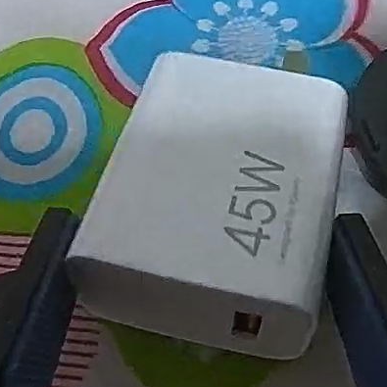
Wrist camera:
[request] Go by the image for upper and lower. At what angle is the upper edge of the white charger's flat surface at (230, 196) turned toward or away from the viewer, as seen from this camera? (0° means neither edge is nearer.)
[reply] 28 deg away from the viewer
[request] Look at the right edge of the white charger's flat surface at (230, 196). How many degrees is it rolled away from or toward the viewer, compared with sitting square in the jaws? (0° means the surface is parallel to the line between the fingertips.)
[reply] 0 deg
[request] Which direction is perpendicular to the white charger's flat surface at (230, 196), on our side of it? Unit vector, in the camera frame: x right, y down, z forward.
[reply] (0.01, -0.47, -0.88)
